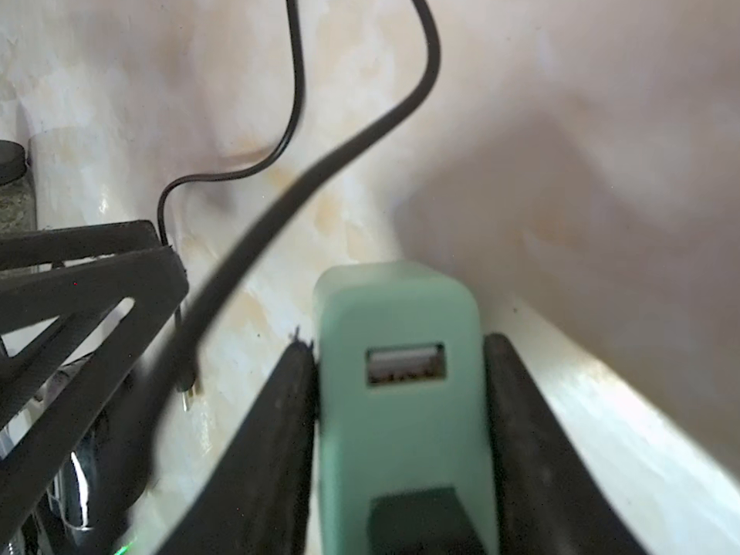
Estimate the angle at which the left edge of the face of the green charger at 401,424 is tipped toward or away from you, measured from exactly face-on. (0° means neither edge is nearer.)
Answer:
toward me by 4 deg
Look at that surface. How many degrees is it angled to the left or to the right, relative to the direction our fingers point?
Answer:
to the right by 4 deg
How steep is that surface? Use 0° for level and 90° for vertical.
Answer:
46 deg
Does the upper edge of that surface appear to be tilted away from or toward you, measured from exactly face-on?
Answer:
toward me
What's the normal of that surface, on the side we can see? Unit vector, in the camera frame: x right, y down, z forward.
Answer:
(0.00, 0.21, -0.98)
